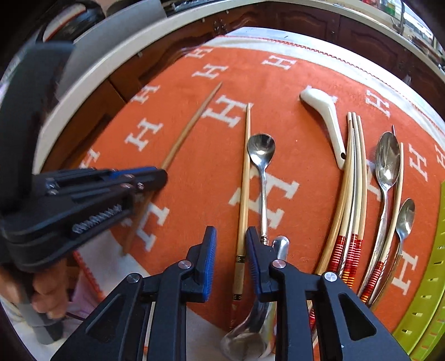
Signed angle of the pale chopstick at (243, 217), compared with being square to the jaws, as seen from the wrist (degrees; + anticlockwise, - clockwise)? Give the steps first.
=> Ends: upper (248, 103); lower (233, 329)
Axis, lower to upper (right, down, forward): x=0.09, y=-0.92, z=0.38
Fingers: x=0.04, y=-0.20, z=0.98
Result: -5
